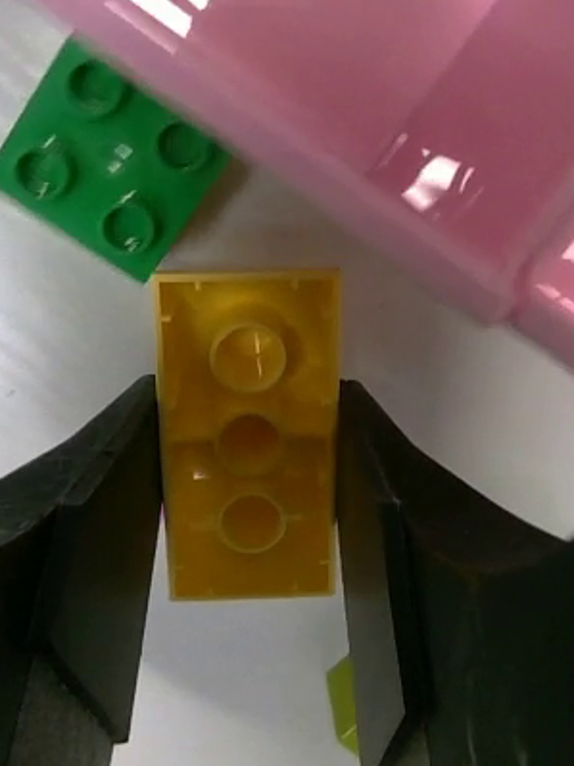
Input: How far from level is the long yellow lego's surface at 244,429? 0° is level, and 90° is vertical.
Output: 6 deg
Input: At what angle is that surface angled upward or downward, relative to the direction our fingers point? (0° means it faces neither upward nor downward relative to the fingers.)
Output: 39 deg up
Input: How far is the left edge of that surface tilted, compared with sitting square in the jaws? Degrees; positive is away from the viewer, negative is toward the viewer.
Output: -3
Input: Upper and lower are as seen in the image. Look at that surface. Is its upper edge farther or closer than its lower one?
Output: closer
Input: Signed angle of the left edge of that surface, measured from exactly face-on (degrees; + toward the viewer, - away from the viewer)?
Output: 0
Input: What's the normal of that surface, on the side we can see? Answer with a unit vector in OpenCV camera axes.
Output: x=0.06, y=0.29, z=-0.95
